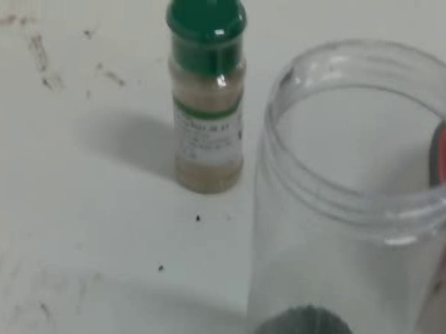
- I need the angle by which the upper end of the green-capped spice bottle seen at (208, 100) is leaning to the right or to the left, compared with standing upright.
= 0 deg
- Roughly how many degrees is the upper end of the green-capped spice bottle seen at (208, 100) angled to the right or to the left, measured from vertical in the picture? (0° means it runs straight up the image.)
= Left by 1 deg
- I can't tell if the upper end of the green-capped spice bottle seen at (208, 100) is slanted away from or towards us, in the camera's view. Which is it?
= Towards
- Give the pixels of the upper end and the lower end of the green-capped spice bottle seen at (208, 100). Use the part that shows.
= (207, 0) and (210, 193)
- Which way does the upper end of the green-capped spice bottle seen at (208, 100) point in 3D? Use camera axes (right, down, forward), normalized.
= [0.01, -0.73, -0.69]
